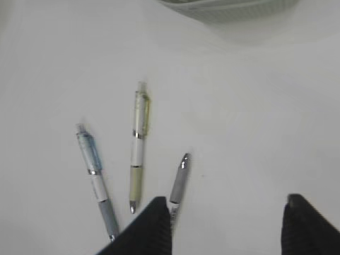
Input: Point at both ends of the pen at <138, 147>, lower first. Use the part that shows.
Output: <133, 213> and <143, 82>
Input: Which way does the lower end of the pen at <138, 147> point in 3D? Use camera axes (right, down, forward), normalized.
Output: [-0.08, 1.00, 0.02]
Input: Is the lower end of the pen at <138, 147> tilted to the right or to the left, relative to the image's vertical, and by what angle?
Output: Left by 4°
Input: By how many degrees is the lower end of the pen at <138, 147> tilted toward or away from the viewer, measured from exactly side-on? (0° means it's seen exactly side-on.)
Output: Away by 5°
